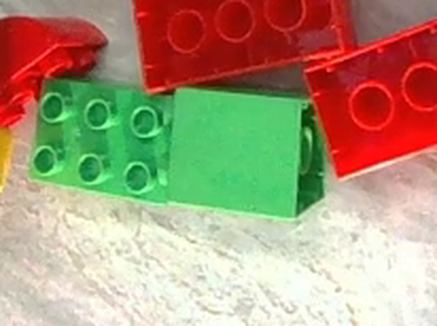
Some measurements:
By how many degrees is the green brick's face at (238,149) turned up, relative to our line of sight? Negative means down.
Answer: -7
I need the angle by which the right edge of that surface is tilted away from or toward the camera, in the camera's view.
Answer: 20° toward
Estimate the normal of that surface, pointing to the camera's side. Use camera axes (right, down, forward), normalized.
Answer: [-0.35, 0.13, -0.93]
